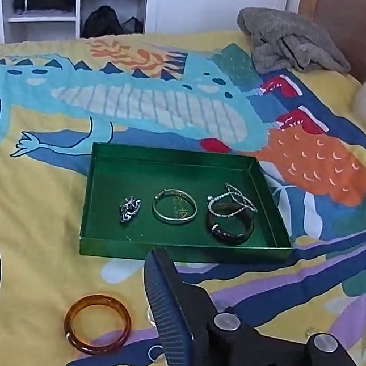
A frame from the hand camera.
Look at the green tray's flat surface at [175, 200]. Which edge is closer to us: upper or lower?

lower

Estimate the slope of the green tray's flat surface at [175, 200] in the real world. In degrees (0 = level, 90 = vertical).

0 degrees

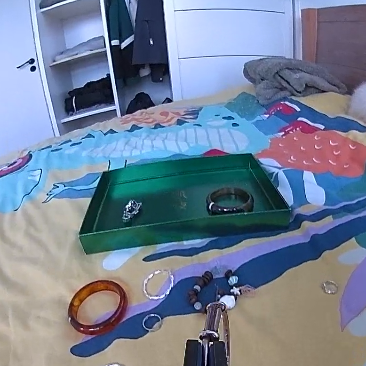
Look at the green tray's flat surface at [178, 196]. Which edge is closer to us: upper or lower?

lower

